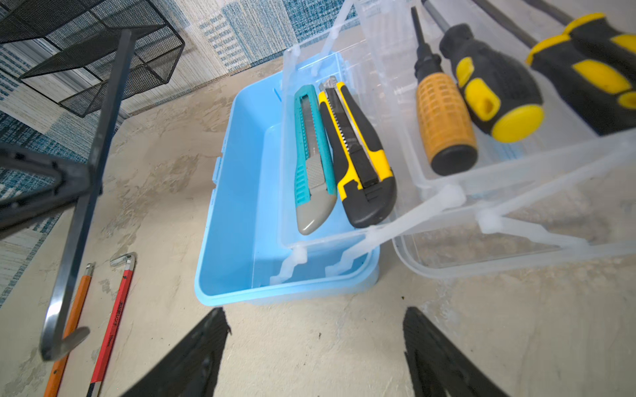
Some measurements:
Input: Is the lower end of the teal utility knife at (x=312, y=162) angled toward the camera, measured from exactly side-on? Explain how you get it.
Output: Ends: lower (x=318, y=233); upper (x=305, y=85)
Axis, upper to lower (right, down, forward): (0.08, 0.82, -0.57)
Result: yes
